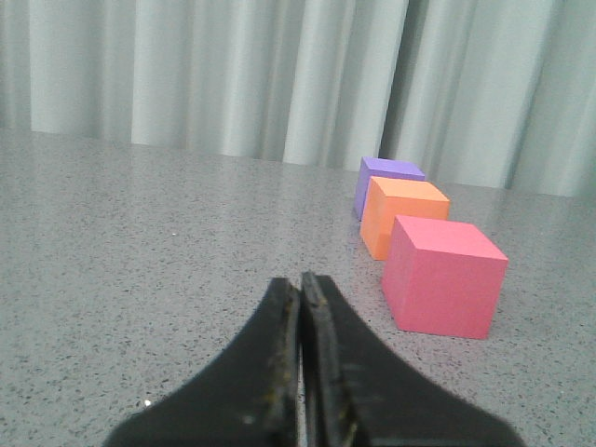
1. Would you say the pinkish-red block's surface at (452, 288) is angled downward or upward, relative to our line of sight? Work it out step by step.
Normal (right, down, forward): x=0.00, y=0.36, z=-0.93
Result: Down
